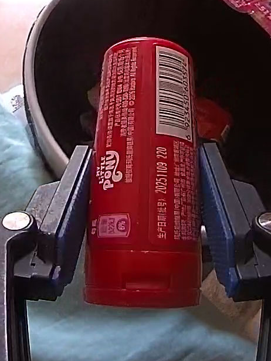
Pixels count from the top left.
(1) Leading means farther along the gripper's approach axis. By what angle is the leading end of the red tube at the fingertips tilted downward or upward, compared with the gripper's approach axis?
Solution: 40° up
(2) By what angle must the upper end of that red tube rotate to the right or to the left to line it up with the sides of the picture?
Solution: turn it 3° left
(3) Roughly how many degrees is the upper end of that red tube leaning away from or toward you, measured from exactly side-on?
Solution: 20° away
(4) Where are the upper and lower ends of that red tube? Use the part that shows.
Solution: column 150, row 37 and column 138, row 308
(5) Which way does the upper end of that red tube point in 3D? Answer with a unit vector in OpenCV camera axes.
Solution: (0.05, -0.96, 0.27)
